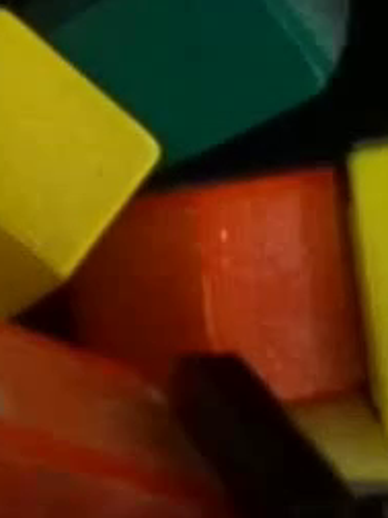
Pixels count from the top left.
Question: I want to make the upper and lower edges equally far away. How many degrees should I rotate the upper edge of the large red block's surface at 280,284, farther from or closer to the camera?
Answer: Turn it farther from the camera by 4°.

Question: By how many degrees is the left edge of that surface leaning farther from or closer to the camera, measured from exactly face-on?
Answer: Closer by 21°.

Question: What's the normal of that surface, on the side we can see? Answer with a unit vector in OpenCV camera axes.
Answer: [0.30, 0.05, -0.95]

